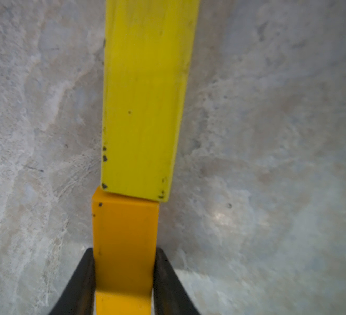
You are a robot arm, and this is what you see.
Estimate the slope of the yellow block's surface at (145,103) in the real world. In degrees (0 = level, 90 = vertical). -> 0 degrees
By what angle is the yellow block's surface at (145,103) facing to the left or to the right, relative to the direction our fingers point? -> left by 11 degrees
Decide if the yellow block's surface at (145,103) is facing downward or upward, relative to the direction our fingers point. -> up
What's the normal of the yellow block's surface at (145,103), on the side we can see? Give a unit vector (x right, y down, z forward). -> x=0.05, y=0.28, z=-0.96
